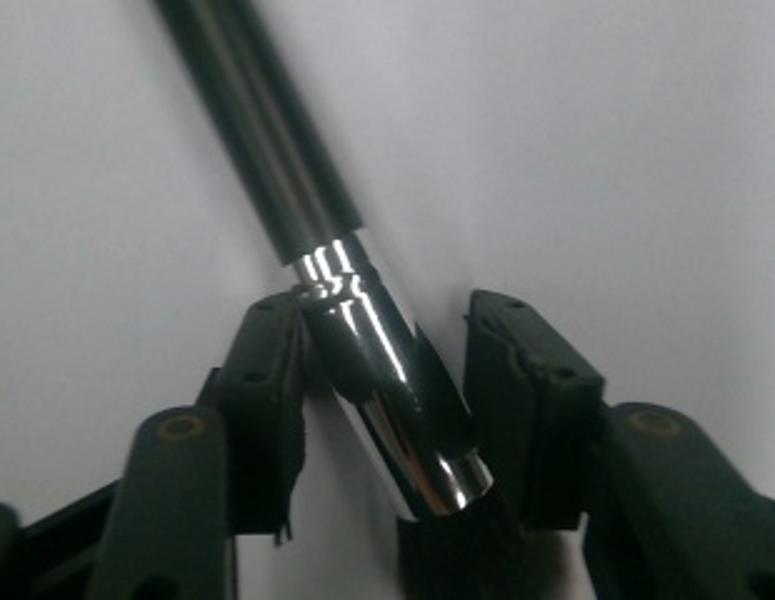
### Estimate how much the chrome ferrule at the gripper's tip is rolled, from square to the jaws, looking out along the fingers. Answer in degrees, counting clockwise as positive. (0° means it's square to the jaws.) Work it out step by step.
Ends: upper [322, 245]; lower [454, 512]
Axis, lower to upper (right, down, forward): (-0.44, -0.90, -0.08)
Fingers: (-0.09, -0.31, 0.95)
Result: -28

